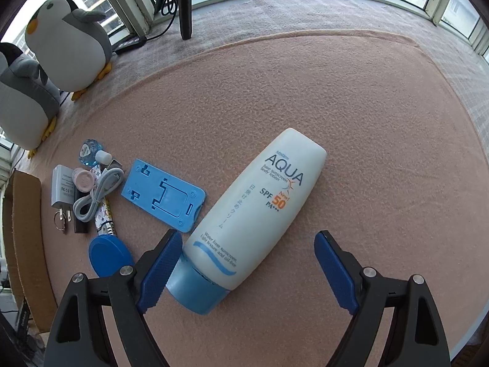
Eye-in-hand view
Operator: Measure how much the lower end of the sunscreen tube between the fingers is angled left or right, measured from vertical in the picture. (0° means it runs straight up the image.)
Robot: 37° left
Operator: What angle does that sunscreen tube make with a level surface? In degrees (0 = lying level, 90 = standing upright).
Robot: 3°
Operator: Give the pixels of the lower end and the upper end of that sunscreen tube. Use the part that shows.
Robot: (182, 305) and (308, 137)
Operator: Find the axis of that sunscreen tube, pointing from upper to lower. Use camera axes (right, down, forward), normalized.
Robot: (-0.60, 0.78, -0.17)
